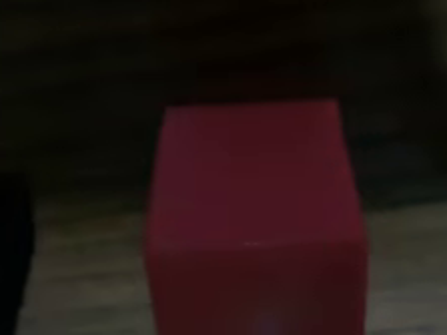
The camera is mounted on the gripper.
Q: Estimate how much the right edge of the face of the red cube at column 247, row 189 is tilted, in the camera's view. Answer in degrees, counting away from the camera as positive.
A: -6
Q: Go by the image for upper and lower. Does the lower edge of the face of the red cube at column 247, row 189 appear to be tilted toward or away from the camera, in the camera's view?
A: toward the camera
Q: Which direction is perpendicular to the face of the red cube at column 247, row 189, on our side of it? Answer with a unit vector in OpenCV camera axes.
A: x=-0.09, y=-0.78, z=-0.62
